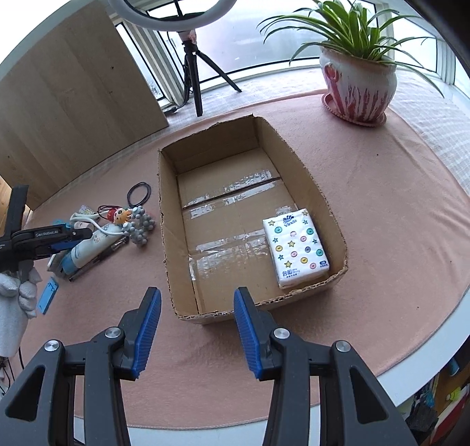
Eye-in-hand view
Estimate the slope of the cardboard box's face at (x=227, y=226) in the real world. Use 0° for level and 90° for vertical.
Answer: 0°
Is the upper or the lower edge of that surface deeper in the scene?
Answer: The upper edge
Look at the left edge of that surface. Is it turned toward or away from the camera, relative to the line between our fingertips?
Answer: Away from the camera
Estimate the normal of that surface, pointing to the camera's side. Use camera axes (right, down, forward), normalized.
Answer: [-0.19, -0.51, -0.84]
